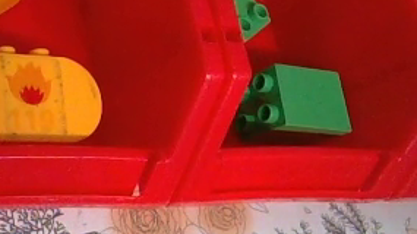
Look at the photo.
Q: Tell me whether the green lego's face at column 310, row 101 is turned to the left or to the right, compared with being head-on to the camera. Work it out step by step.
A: Normal (right, down, forward): (0.58, -0.30, -0.76)
Result: Right
